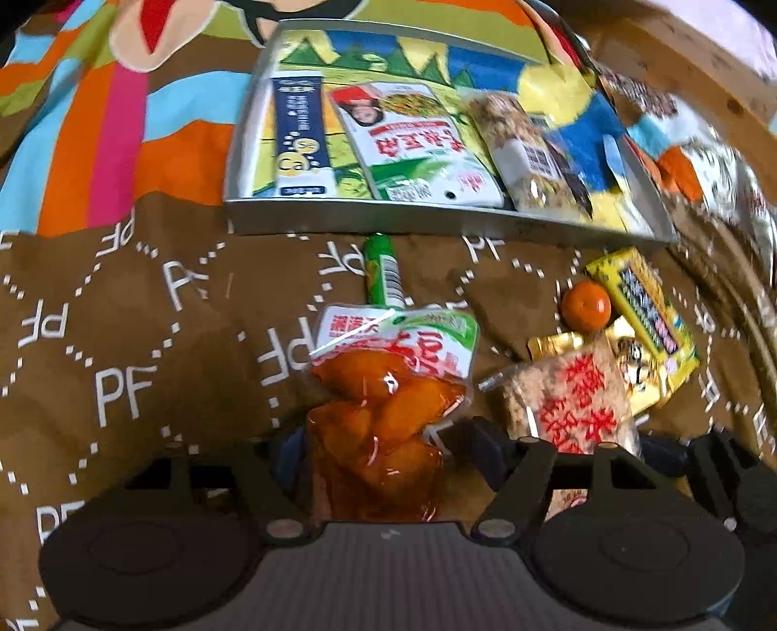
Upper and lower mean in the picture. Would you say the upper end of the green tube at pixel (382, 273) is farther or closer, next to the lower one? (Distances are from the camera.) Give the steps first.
Ends: upper (374, 234); lower (390, 312)
Axis, lower to upper (right, down, forward): x=-0.15, y=-0.79, z=0.59
Result: farther

